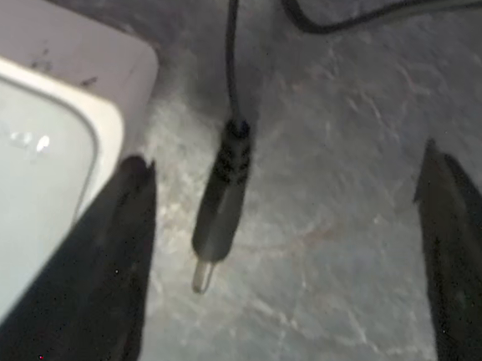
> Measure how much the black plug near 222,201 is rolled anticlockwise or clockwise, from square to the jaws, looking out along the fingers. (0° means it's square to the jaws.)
Clockwise by 15°.
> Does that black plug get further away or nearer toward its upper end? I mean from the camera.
Nearer.
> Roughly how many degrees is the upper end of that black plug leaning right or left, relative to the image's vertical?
Right by 14°.
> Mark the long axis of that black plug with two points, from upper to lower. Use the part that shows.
243,121 and 199,293
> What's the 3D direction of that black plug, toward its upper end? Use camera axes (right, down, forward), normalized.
(0.22, -0.74, -0.63)
